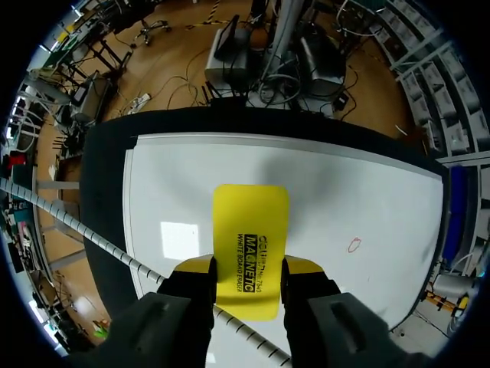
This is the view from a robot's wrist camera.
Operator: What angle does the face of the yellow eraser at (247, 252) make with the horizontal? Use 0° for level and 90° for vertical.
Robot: 3°.
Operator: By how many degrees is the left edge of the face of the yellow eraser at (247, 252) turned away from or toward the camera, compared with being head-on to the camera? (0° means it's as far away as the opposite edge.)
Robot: Toward by 1°.
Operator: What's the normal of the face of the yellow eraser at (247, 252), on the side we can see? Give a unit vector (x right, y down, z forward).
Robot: [0.00, -0.10, -1.00]
